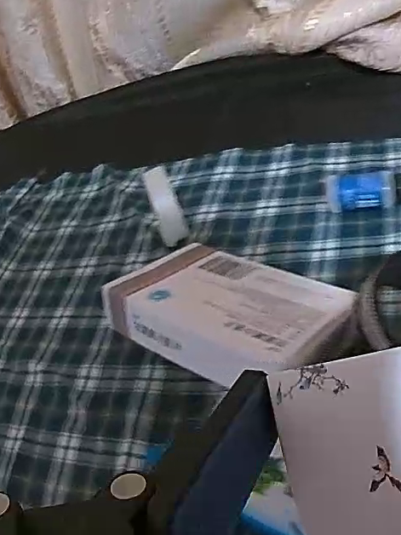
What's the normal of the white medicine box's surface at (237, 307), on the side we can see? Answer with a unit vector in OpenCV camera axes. (-0.05, -0.92, -0.40)
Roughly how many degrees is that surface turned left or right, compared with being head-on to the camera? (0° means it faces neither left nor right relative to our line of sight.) left by 5 degrees
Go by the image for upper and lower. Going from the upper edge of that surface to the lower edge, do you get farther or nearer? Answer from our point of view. nearer
